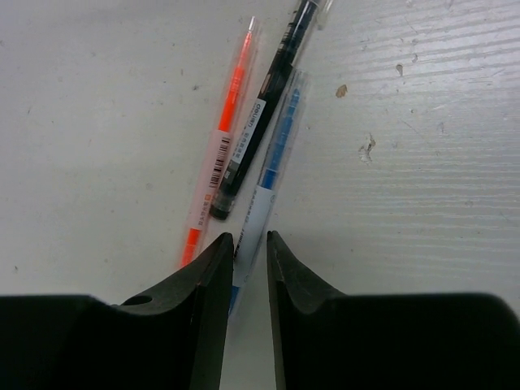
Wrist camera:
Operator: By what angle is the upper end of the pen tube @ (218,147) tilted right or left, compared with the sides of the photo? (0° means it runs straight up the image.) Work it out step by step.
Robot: Ends: upper (256,18); lower (183,266)
Result: Right by 16 degrees
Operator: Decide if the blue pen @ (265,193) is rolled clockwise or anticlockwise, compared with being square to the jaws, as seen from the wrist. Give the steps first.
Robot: Ends: upper (303,71); lower (227,314)
Axis, lower to upper (right, down, forward): [0.29, -0.94, -0.17]
Fingers: [0.00, -0.76, 0.65]
Result: Clockwise
